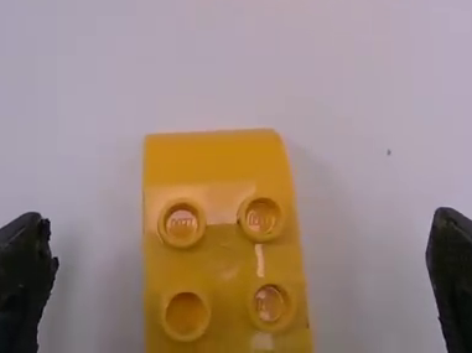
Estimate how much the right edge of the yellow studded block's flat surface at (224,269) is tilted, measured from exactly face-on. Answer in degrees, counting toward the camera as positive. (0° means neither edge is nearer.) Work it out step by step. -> Normal (right, down, forward): (0.10, -0.16, -0.98)
Result: -5
